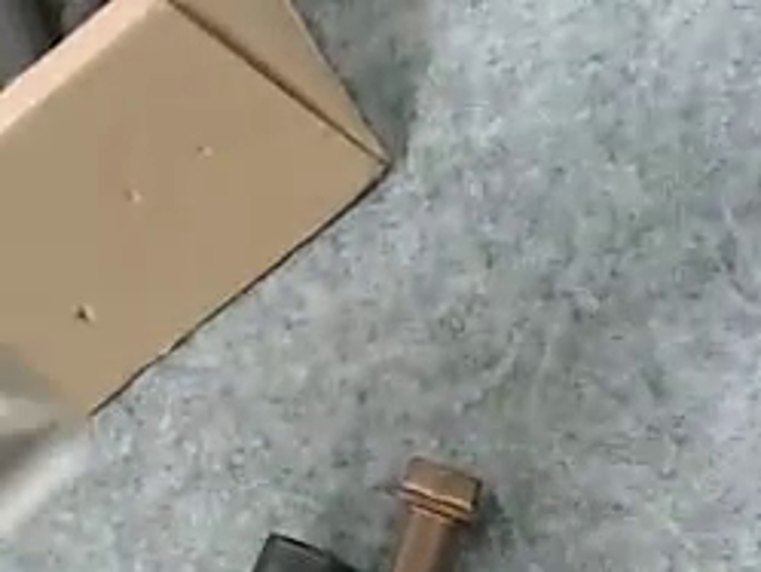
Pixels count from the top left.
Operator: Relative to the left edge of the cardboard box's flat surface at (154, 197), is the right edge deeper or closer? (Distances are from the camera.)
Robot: Deeper
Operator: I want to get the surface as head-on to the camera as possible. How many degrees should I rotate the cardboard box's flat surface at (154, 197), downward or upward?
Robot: Turn it upward by 47°
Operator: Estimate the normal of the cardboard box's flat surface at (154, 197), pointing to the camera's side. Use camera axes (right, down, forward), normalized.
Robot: [0.40, 0.72, -0.57]
